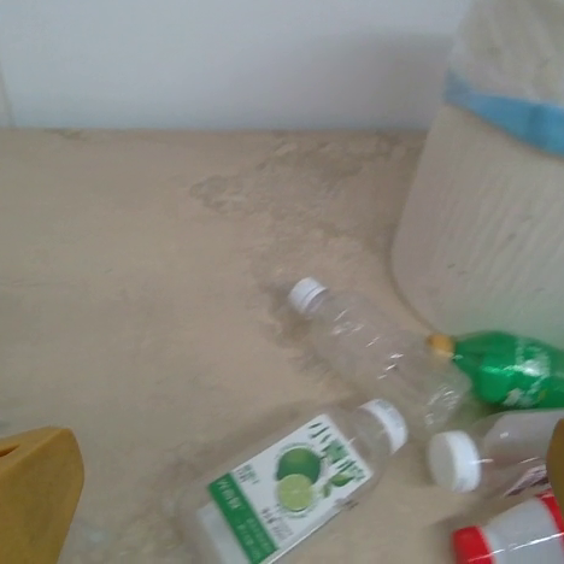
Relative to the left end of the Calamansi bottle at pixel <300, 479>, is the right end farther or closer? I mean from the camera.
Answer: Farther
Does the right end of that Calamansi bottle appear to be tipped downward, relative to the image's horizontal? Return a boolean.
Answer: False
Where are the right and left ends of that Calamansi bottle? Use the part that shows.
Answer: <402, 416> and <188, 548>
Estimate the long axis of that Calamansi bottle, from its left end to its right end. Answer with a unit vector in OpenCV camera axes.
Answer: x=0.83, y=-0.29, z=0.47
